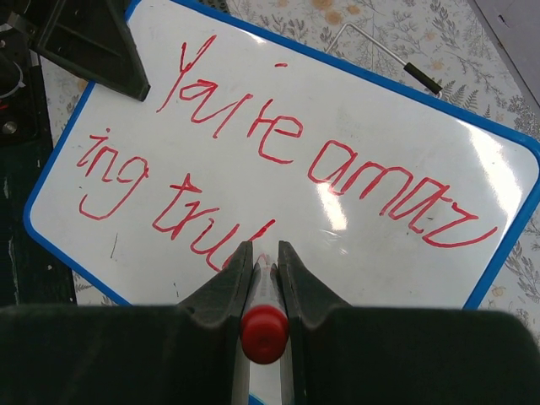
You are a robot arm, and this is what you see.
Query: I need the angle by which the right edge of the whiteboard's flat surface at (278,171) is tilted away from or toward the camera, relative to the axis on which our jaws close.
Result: toward the camera by 13 degrees
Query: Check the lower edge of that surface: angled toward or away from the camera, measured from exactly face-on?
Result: toward the camera
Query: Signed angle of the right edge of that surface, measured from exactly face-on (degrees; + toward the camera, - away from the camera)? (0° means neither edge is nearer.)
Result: 12
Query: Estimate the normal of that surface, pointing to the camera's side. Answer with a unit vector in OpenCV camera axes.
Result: [-0.24, -0.10, -0.97]
